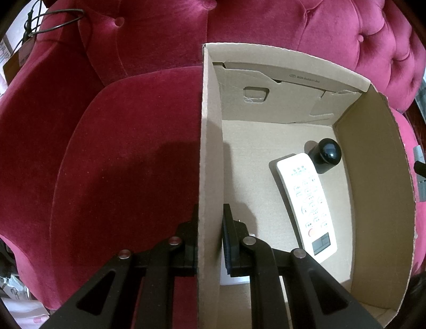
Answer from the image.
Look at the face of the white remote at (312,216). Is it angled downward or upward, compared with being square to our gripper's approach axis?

up

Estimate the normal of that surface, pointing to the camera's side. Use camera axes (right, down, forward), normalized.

x=-0.02, y=-0.25, z=-0.97

